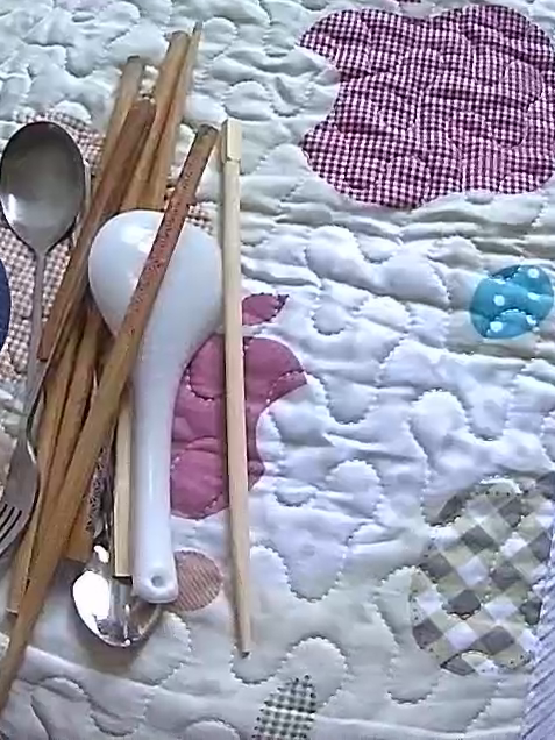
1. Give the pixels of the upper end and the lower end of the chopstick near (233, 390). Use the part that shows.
(229, 120) and (245, 654)
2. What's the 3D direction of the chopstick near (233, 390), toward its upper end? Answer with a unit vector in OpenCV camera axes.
(-0.05, -0.96, 0.28)
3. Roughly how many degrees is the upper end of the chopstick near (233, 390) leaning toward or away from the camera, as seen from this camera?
17 degrees away
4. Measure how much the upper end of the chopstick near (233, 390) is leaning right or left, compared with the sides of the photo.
2 degrees left
